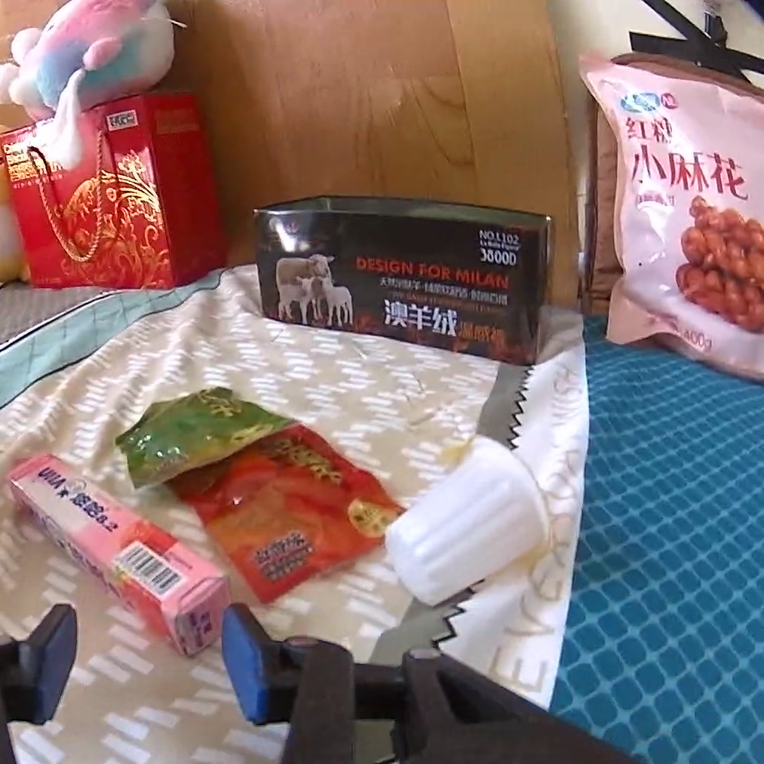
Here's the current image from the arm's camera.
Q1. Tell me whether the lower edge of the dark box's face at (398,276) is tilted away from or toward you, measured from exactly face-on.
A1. Away.

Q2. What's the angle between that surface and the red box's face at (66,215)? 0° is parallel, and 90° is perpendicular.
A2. 7 degrees.

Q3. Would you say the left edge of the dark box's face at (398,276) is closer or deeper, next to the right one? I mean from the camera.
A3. Deeper.

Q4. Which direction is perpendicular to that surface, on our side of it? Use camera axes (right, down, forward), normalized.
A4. (-0.38, 0.34, -0.86)

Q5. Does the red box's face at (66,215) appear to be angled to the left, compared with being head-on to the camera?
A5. Yes.

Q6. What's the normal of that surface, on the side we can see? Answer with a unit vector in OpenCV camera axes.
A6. (-0.26, 0.39, -0.88)

